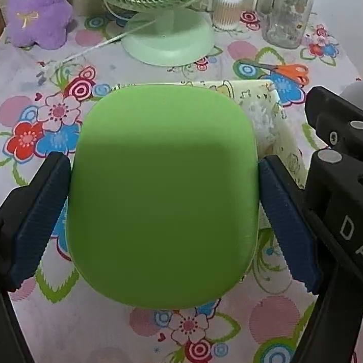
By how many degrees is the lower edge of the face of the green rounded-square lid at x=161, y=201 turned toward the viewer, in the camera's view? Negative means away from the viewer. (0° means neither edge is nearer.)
5
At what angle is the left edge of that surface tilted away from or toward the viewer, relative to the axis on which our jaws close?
5 degrees away from the viewer
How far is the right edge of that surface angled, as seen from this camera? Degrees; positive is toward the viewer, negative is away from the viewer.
4
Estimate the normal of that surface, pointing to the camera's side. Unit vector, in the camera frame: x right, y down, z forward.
x=-0.01, y=-0.15, z=-0.99
